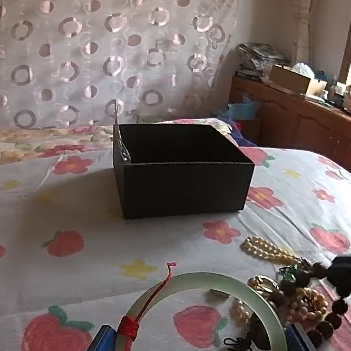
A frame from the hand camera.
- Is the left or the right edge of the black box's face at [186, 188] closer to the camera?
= the left edge
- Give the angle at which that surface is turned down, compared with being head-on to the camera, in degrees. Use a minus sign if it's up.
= 30
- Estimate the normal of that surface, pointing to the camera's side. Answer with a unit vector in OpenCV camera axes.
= x=0.25, y=0.45, z=-0.86
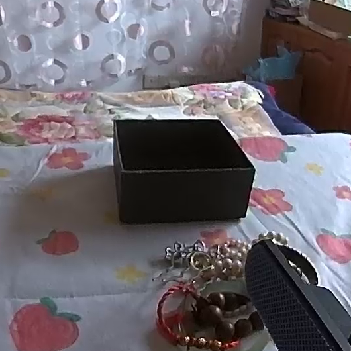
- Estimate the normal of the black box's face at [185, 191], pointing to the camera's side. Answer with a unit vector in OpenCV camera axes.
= x=0.19, y=0.49, z=-0.85
